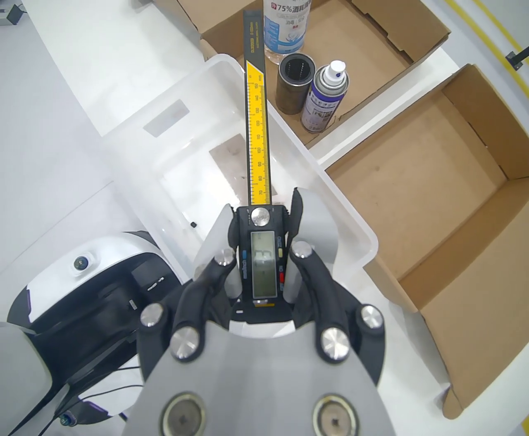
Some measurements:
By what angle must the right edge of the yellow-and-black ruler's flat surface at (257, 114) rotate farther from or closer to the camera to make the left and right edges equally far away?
0 degrees
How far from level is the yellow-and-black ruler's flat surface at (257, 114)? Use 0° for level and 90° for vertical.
3 degrees
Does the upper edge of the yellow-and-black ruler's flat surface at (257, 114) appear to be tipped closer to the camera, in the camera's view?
No
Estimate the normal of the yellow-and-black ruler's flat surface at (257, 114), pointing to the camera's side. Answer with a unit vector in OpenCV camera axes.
[0.04, -0.09, -1.00]
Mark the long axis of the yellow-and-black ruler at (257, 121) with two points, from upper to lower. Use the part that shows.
(253, 10) and (259, 205)
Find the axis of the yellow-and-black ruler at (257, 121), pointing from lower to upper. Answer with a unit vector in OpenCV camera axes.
[-0.04, -1.00, 0.08]
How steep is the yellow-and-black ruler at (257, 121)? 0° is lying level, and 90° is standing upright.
3 degrees
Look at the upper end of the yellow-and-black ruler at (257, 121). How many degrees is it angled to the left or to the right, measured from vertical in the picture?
Left by 2 degrees
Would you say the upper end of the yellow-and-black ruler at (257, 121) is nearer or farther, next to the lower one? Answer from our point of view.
Farther
